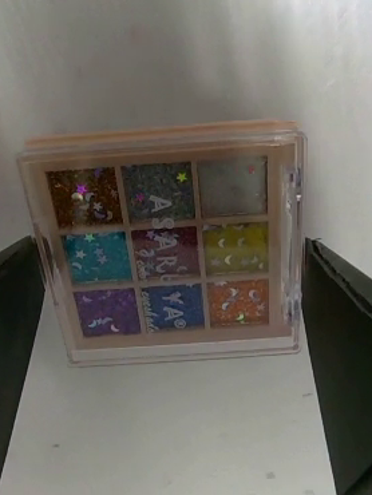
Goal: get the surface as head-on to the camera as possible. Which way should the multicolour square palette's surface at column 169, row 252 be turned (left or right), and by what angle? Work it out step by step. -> Normal (right, down, forward): [0.02, 0.52, -0.86]
Result: 0 deg
